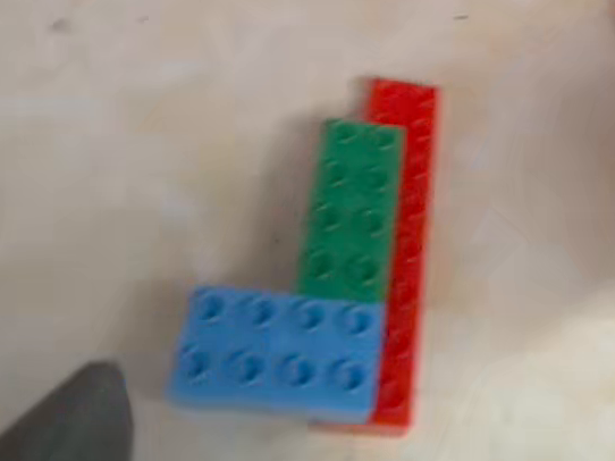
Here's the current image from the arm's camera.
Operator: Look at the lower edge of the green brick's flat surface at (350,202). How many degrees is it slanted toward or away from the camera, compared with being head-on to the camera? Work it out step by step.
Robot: Normal (right, down, forward): (0.06, -0.37, -0.93)
Result: 23° toward
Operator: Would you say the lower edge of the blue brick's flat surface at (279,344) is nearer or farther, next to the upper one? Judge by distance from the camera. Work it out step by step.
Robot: Normal (right, down, forward): (0.03, -0.38, -0.92)
Result: nearer
